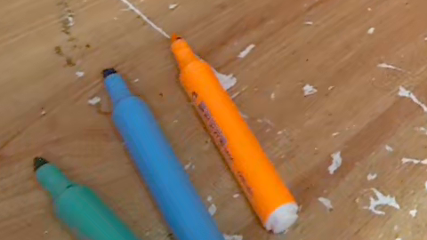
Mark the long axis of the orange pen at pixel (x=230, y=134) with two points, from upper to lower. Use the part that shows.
(x=172, y=37) and (x=287, y=229)

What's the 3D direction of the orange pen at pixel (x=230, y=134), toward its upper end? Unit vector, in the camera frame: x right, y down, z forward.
[-0.43, -0.73, 0.54]

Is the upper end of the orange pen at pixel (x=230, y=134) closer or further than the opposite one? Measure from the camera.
further

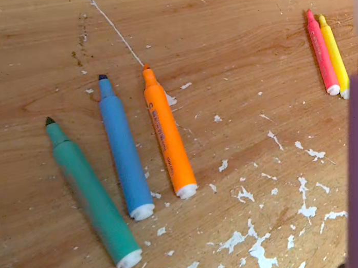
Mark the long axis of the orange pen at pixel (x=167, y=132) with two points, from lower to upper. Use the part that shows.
(x=188, y=197) and (x=145, y=65)

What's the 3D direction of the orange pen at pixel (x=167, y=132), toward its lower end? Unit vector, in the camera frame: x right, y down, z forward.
[0.30, 0.85, -0.43]

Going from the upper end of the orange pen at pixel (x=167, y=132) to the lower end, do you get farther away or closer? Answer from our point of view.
closer

